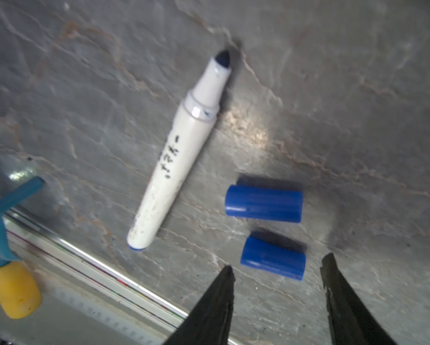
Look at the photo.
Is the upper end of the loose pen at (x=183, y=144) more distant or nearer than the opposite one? Nearer.
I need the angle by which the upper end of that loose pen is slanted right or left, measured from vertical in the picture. Right by 25 degrees.
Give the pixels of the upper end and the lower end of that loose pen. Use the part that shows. (x=228, y=49) and (x=134, y=249)
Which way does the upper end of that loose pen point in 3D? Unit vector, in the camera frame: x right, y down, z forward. [0.41, -0.65, -0.64]
